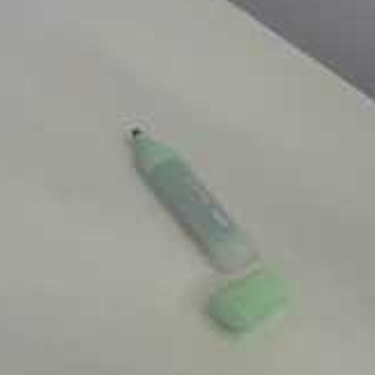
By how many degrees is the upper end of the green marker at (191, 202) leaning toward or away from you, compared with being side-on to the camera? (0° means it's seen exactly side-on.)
30° away
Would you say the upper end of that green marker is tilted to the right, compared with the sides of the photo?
nope
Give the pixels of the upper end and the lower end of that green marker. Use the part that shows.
(132, 131) and (247, 268)
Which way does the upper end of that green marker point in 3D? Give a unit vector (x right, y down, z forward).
[-0.55, -0.67, 0.50]
